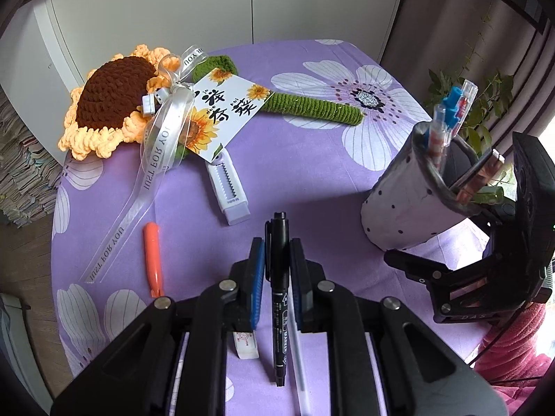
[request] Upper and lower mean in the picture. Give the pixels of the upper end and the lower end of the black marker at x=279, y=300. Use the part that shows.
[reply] x=277, y=211 and x=281, y=387
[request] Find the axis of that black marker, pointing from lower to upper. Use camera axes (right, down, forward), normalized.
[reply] (-0.02, -1.00, 0.03)
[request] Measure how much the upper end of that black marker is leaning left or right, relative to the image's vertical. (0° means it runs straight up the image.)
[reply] Left by 1 degree.
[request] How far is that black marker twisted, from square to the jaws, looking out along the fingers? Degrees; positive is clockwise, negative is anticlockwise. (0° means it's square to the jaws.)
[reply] -1
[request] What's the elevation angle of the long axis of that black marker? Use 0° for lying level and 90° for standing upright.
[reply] 21 degrees.
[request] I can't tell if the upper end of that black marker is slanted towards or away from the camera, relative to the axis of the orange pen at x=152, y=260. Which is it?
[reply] Towards the camera.
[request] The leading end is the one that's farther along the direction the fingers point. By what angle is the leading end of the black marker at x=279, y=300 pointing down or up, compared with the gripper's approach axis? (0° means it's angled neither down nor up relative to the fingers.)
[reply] Up by 68 degrees.
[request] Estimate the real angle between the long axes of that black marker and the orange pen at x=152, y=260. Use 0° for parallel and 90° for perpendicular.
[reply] 23 degrees.
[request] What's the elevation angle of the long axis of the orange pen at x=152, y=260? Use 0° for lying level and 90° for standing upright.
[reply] 2 degrees.
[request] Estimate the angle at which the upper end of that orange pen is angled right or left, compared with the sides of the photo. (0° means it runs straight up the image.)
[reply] Left by 6 degrees.
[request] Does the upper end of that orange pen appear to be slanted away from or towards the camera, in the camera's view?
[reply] Away from the camera.
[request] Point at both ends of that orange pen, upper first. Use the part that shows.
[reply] x=150, y=221 and x=157, y=298
